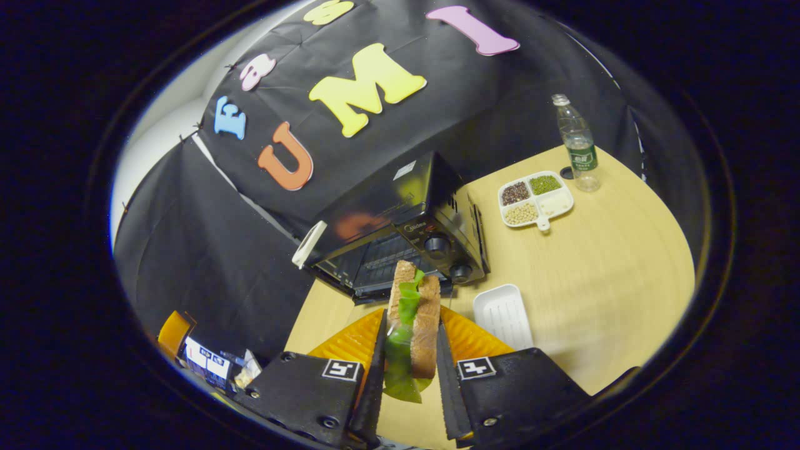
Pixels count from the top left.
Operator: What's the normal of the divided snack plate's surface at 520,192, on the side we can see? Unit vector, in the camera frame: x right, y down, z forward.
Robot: [-0.63, -0.62, -0.46]
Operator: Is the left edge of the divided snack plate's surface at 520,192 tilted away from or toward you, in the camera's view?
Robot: away from me
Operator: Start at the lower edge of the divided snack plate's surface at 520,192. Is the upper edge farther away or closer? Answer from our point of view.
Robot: farther away
